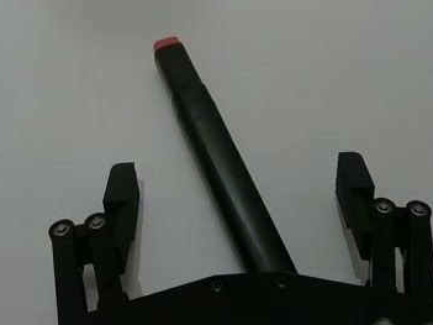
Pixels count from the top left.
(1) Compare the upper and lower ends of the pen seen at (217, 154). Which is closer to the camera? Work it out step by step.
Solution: Ends: lower (276, 282); upper (165, 37)
Axis, upper to lower (right, down, forward): x=0.39, y=0.84, z=-0.39
Result: lower
